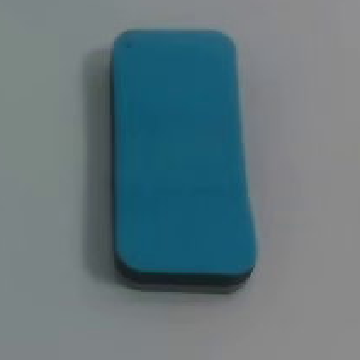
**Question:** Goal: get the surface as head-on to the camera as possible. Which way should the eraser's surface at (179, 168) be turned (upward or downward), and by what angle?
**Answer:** turn it downward by 23°

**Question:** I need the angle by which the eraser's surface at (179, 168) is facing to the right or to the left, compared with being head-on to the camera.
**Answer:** to the right by 8°

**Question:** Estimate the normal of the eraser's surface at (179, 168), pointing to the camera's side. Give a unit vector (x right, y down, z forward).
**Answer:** x=0.13, y=-0.38, z=-0.91

